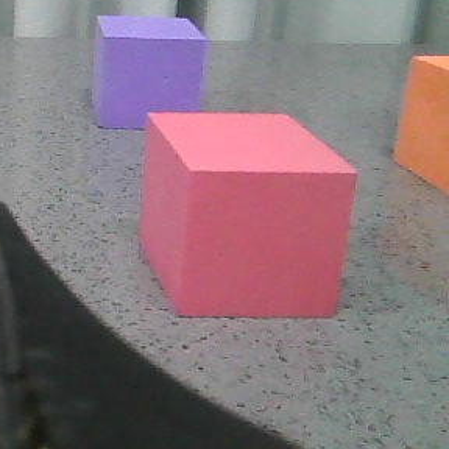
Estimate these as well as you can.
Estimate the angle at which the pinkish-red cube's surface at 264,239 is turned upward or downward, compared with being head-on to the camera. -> 30° down
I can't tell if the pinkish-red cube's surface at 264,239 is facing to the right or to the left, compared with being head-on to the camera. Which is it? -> Right
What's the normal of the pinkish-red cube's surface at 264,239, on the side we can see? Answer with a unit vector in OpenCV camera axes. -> [0.28, 0.47, -0.84]
